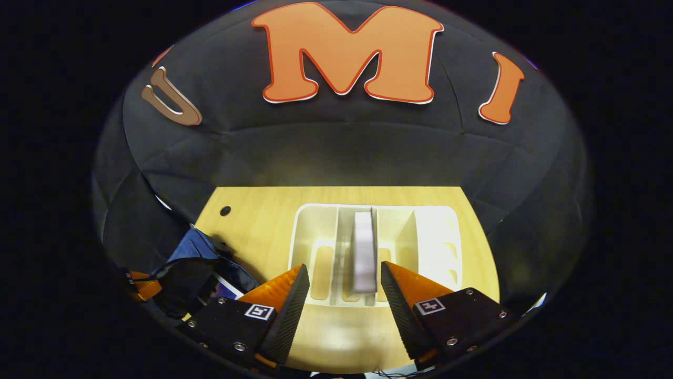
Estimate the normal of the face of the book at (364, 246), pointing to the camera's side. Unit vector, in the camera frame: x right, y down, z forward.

x=-0.07, y=-0.68, z=-0.73

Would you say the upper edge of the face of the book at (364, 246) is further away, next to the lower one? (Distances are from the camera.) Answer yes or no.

Yes

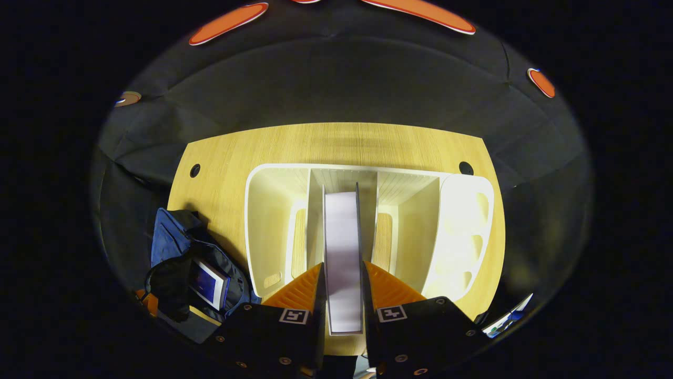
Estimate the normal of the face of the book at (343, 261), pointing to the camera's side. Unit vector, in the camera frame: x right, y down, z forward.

x=-0.05, y=-0.40, z=-0.92

